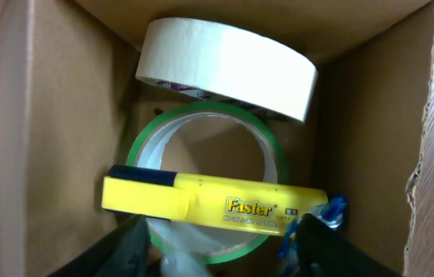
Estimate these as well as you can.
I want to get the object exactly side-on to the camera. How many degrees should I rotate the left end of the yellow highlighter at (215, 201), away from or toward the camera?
Turn it 1° toward the camera
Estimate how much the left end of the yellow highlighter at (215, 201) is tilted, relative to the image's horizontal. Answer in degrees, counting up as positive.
7
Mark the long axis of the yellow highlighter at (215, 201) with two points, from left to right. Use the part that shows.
(102, 187) and (326, 215)
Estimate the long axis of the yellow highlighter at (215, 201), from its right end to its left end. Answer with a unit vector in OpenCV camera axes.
(-0.99, -0.13, 0.04)
